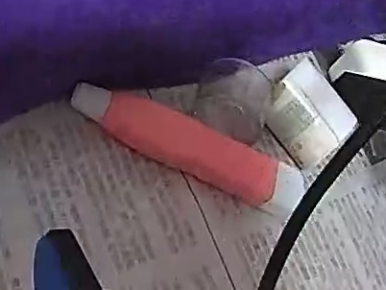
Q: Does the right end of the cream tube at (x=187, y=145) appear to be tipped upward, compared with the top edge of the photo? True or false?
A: False
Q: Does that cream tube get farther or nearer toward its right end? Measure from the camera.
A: Farther
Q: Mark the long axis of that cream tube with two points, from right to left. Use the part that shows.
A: (x=299, y=201) and (x=74, y=90)
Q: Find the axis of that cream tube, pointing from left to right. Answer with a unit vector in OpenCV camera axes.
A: x=0.87, y=0.41, z=0.28
